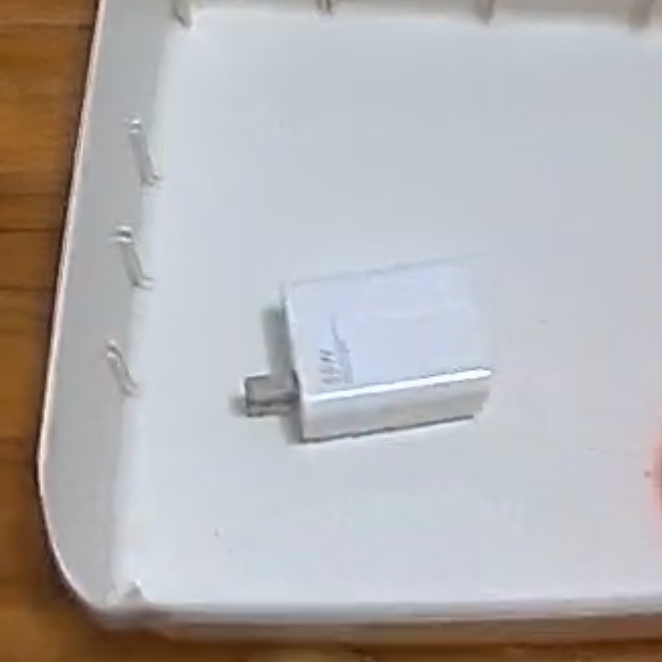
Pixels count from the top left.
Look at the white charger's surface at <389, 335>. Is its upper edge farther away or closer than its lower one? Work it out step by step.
Normal (right, down, forward): (0.04, -0.40, -0.92)
Result: Farther away.

